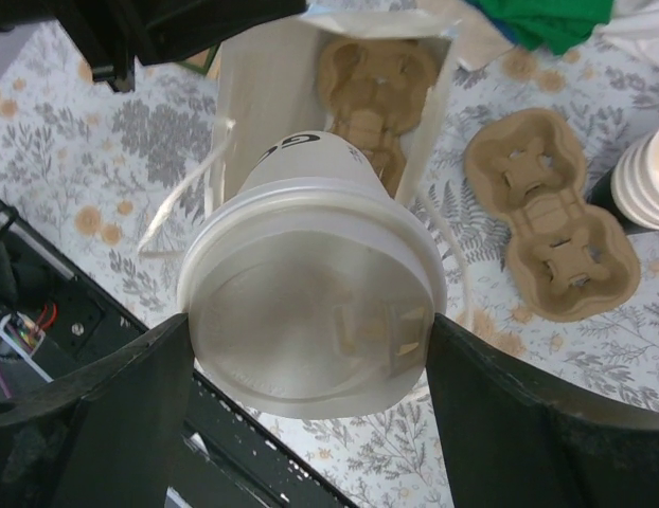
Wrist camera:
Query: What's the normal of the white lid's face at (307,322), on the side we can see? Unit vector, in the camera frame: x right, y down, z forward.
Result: x=0.05, y=0.38, z=-0.92
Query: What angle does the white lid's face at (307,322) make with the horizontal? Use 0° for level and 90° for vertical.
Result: 32 deg
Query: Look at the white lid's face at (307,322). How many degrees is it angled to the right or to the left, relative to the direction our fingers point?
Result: right by 1 deg
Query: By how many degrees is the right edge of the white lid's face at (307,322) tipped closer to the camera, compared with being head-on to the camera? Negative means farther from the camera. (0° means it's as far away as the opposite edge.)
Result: 0
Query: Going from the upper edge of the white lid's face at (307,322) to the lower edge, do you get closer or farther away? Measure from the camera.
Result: farther away
